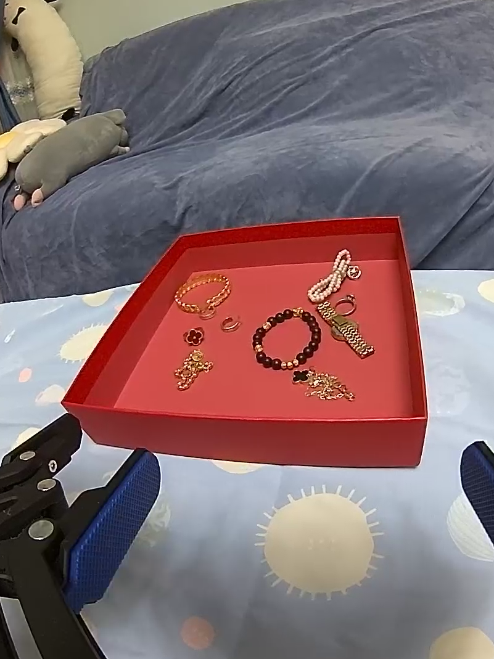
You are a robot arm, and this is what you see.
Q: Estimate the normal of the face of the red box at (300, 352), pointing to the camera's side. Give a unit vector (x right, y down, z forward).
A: [-0.25, -0.74, -0.62]
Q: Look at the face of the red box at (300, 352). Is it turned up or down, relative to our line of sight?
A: Up
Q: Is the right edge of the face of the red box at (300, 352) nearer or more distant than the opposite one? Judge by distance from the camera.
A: Nearer
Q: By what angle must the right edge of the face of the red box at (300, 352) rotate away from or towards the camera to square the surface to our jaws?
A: Turn it away from the camera by 8°
